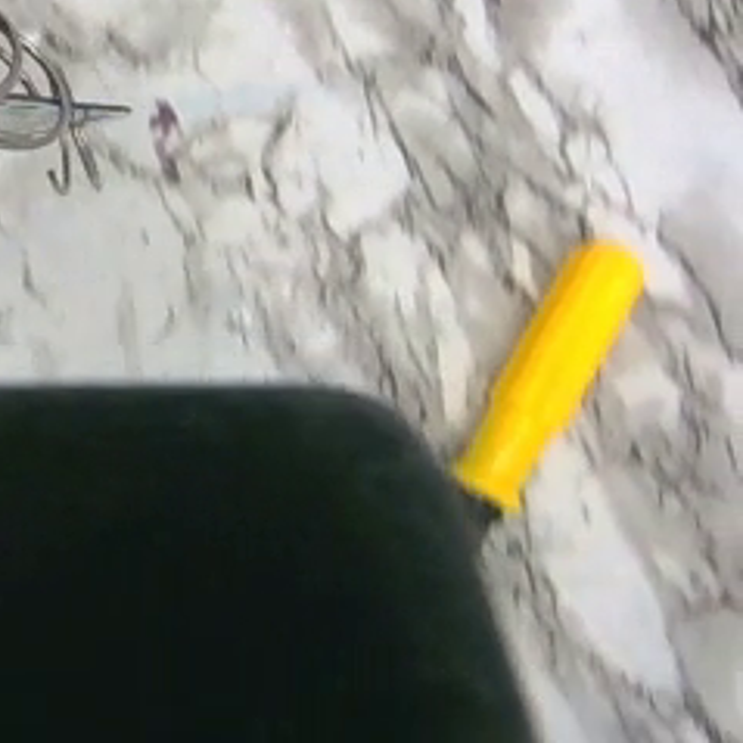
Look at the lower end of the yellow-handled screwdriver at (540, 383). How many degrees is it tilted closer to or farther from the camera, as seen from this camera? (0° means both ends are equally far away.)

Closer by 13°

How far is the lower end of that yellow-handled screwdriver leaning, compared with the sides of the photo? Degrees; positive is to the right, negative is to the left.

-29

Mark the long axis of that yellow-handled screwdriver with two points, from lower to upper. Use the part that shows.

(463, 521) and (618, 244)

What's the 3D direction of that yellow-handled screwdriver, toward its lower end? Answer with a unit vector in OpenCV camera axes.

[-0.50, 0.85, -0.17]

